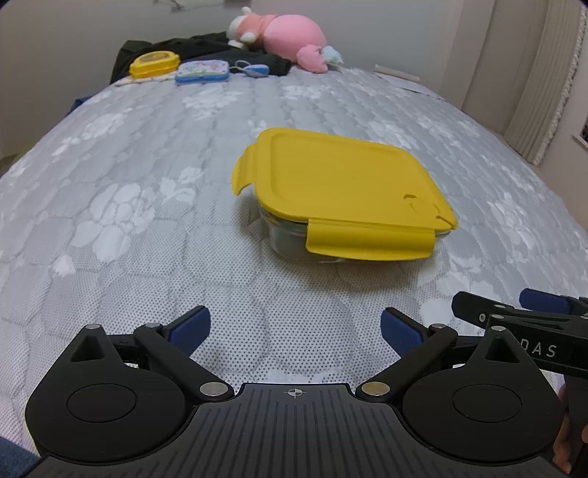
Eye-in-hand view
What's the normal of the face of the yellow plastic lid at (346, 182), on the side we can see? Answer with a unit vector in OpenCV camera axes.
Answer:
x=0.18, y=-0.66, z=-0.73
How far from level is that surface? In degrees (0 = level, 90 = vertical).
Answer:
3 degrees
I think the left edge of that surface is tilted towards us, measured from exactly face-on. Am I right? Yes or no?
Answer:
Yes
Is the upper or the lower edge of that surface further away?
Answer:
Upper
